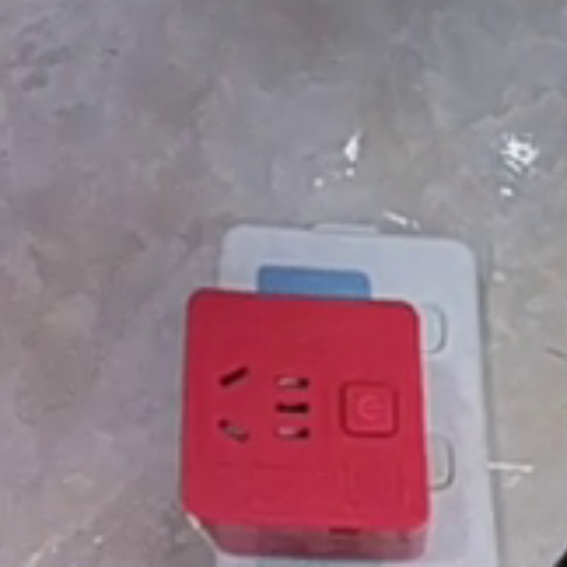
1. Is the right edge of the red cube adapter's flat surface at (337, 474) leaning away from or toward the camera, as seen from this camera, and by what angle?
Toward the camera by 3 degrees
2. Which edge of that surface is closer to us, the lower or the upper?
The lower edge
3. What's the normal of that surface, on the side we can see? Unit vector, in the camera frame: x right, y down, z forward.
(-0.07, -0.36, -0.93)
